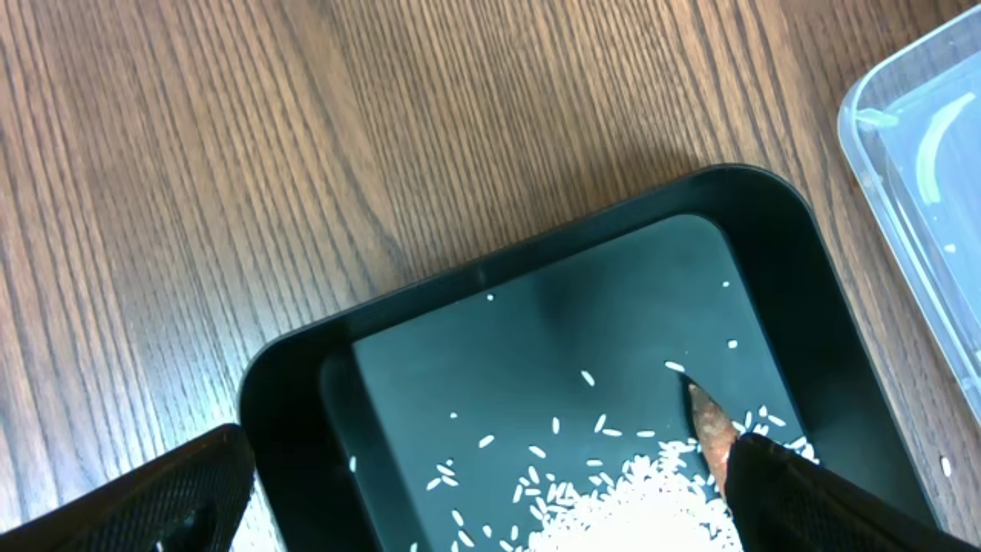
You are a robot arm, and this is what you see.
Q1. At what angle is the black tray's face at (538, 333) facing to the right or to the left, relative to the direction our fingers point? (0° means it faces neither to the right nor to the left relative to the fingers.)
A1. to the left by 6 degrees

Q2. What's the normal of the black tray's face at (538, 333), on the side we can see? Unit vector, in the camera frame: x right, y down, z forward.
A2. (-0.09, 0.00, -1.00)

